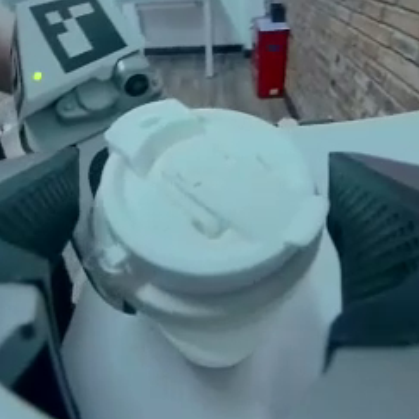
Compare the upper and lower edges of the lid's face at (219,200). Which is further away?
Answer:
Upper.
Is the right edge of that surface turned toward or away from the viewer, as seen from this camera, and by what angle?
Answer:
0°.
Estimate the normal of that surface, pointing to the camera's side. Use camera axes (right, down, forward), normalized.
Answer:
[-0.03, -0.48, -0.88]
